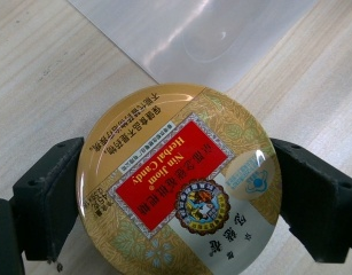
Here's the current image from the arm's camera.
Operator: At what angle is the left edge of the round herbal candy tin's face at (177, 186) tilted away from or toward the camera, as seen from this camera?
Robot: 7 deg toward
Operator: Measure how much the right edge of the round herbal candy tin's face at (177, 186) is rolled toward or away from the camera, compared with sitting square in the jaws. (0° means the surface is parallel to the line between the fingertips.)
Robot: 2 deg away
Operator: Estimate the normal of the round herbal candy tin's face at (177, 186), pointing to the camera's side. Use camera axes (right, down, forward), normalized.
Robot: x=0.12, y=-0.17, z=-0.98
